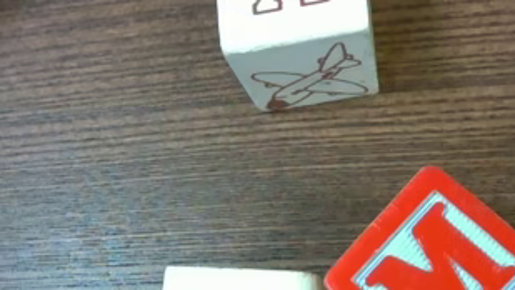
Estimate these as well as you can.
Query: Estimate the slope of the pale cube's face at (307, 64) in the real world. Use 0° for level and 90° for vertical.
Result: 89 deg.
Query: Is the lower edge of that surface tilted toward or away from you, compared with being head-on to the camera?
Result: Away from me.
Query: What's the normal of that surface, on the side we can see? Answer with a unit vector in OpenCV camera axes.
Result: (0.06, 0.93, -0.37)
